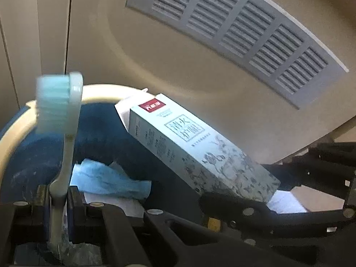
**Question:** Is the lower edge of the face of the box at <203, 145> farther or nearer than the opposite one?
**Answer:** Nearer

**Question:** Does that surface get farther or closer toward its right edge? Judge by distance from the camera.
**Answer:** Farther

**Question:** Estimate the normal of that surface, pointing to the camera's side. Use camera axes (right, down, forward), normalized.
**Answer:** (0.12, -0.73, -0.68)

